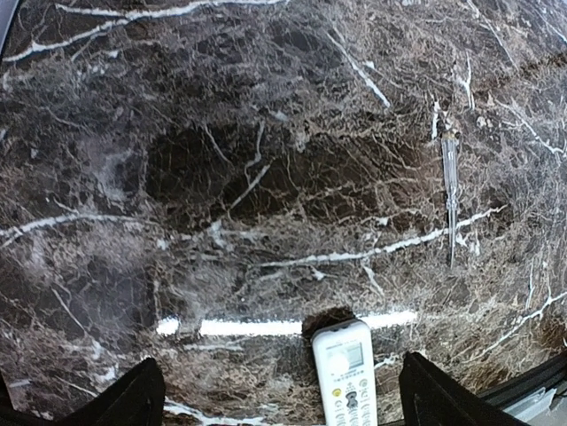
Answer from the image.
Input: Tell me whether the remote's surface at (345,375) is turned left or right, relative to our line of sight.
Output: Right
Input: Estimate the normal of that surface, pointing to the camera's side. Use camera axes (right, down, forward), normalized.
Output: (0.20, 0.03, -0.98)
